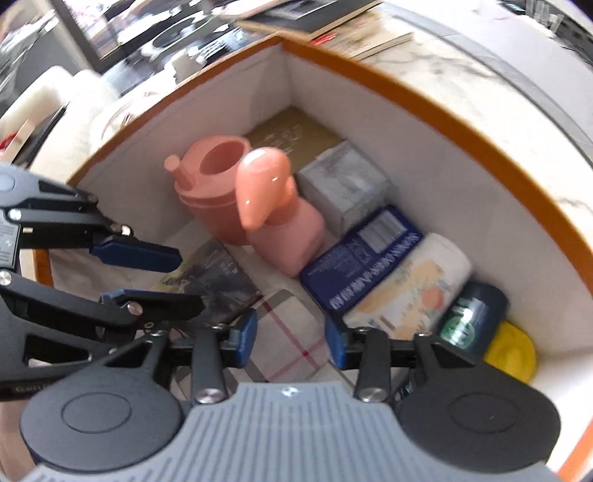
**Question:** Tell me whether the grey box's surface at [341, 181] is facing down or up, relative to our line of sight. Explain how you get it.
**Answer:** Normal (right, down, forward): [-0.11, -0.30, -0.95]
Result: up

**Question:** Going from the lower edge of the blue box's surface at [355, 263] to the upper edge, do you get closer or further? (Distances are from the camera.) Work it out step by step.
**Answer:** Normal (right, down, forward): [-0.13, -0.39, -0.91]
Result: further

